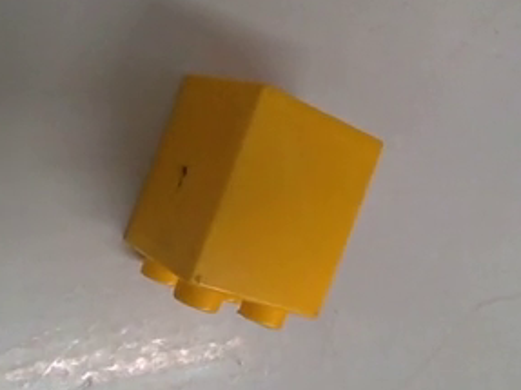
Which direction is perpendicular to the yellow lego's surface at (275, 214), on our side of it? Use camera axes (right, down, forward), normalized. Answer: x=0.52, y=0.20, z=-0.83
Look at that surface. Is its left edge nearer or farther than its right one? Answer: nearer
